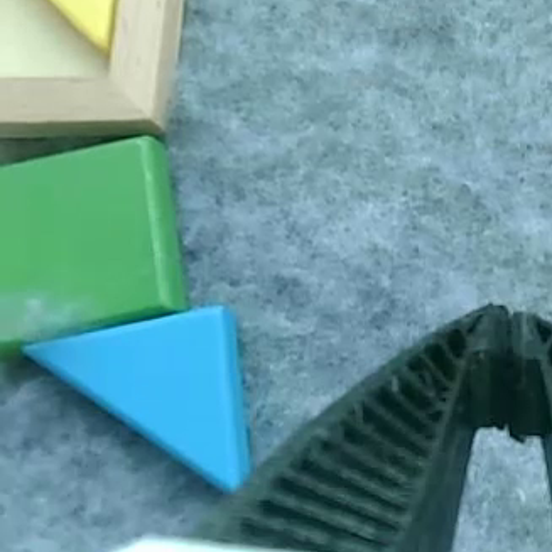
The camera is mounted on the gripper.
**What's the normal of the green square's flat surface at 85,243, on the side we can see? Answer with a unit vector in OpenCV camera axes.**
[-0.29, -0.18, -0.94]

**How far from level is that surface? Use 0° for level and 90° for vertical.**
1 degree.

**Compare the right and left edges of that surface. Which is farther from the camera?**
The left edge.

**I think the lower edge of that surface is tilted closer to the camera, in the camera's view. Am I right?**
Yes.

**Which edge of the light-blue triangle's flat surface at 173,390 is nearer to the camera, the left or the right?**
The right edge.

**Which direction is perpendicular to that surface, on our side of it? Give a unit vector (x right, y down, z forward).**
[-0.26, -0.16, -0.95]

